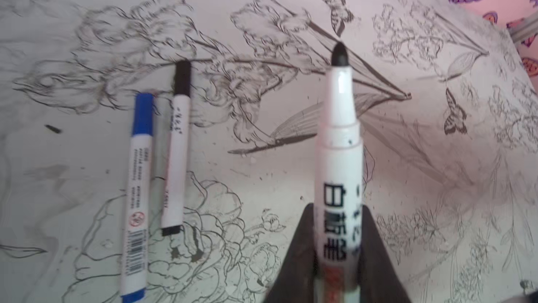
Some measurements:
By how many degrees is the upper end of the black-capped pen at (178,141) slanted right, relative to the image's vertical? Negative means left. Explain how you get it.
Ends: upper (184,60); lower (172,234)
Result: 4
